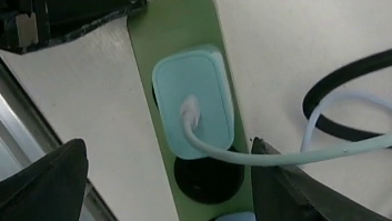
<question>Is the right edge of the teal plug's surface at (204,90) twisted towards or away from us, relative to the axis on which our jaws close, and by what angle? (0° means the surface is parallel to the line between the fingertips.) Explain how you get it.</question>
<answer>Normal (right, down, forward): (-0.03, 0.20, -0.98)
Line between the fingertips: (1.00, 0.00, 0.02)
Result: Towards by 3 degrees</answer>
